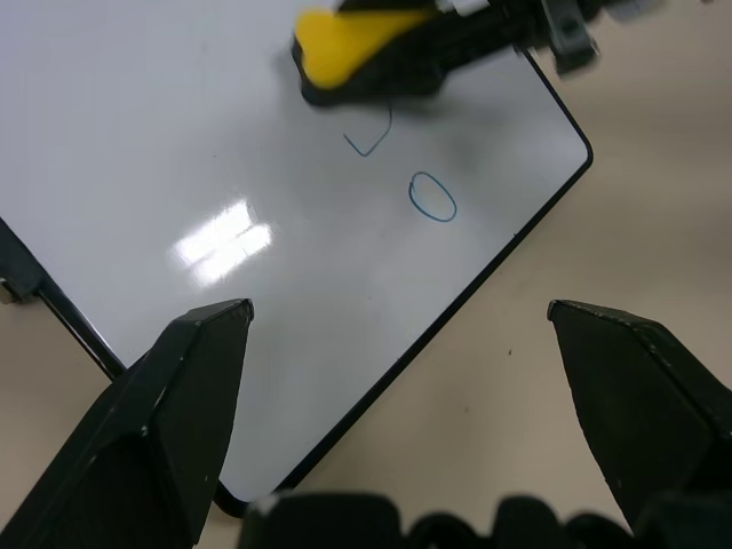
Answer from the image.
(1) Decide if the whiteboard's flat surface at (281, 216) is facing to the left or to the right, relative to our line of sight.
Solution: to the right
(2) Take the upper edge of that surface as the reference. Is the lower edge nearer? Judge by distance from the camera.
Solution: yep
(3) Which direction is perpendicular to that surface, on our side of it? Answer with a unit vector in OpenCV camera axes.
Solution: x=0.47, y=-0.24, z=-0.85
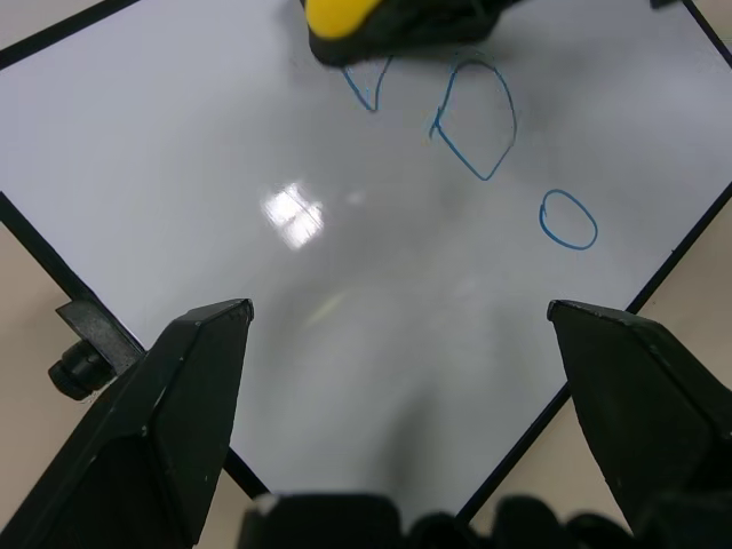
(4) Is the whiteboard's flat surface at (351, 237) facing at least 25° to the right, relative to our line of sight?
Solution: nope
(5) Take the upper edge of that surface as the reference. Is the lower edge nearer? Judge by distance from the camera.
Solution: yep
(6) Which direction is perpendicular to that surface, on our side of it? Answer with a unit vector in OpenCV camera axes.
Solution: x=0.27, y=-0.16, z=-0.95
